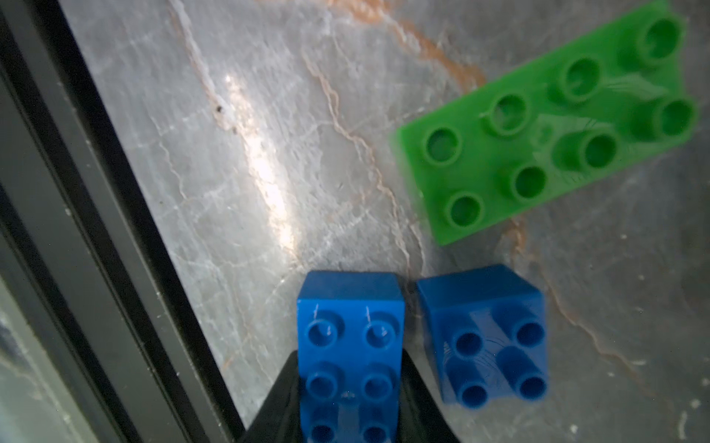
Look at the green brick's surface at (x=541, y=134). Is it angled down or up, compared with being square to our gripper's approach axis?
up
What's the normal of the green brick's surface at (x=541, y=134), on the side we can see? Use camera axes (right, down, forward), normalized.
[-0.01, 0.21, -0.98]
